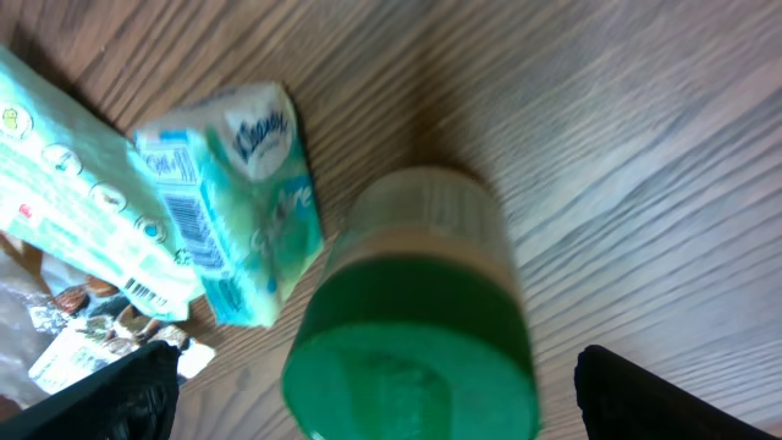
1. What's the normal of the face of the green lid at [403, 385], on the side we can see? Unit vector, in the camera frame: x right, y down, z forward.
x=-0.08, y=0.31, z=-0.95
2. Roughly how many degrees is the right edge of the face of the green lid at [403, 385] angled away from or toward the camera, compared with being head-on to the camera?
4° toward
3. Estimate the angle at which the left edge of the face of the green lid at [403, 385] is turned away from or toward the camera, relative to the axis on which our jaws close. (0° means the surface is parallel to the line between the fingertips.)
5° away
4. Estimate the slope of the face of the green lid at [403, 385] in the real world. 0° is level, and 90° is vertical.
13°
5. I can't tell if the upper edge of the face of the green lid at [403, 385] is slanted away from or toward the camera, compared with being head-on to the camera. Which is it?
Toward
